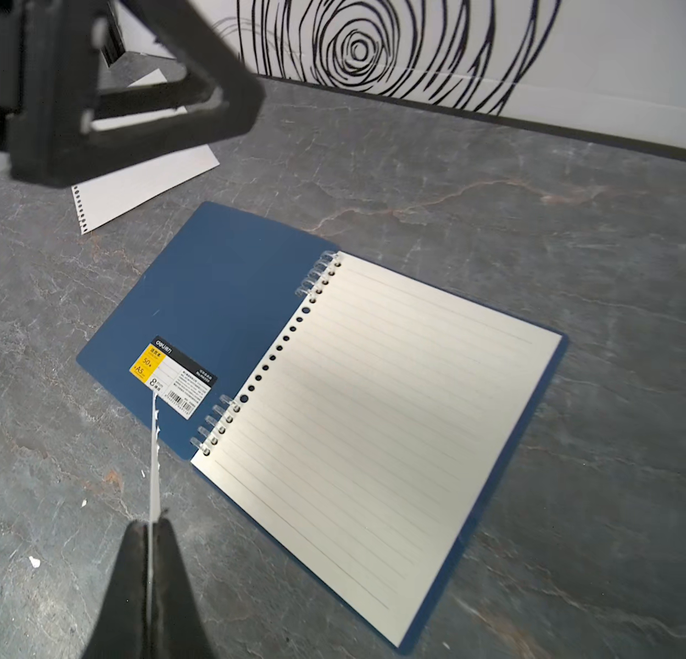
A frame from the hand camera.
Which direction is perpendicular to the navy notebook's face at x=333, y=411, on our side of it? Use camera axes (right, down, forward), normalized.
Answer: [0.08, -0.48, -0.87]
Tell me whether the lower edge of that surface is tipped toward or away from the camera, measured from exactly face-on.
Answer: toward
